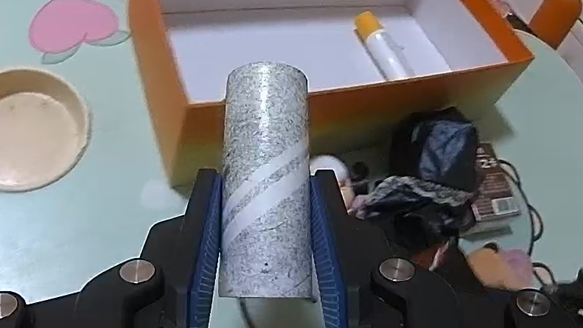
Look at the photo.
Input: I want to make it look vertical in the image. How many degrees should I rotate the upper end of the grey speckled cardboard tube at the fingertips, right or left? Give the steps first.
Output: Ends: upper <267, 61>; lower <267, 299>
Result: 0°.
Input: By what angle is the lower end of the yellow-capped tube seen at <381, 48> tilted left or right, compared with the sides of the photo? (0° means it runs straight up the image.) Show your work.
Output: Ends: lower <401, 82>; upper <360, 13>
Result: 31° right.
